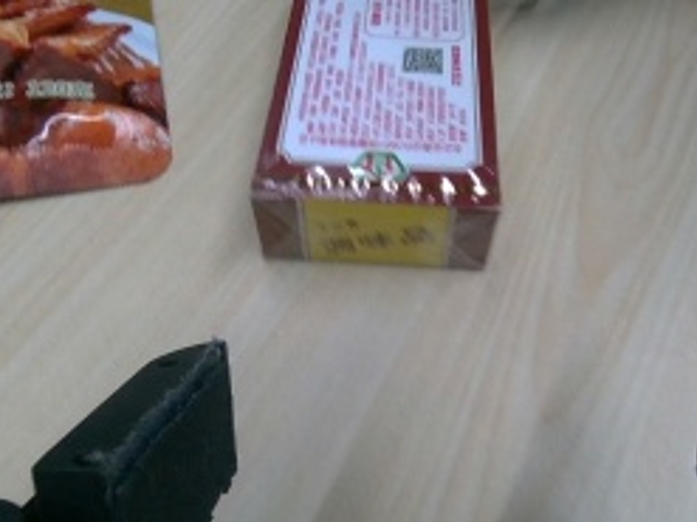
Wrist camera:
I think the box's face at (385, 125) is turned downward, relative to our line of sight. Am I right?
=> no
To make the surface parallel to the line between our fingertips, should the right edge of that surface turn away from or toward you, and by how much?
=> turn it 4° toward me
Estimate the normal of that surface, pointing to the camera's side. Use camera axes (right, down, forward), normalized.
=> [-0.03, -0.59, -0.80]
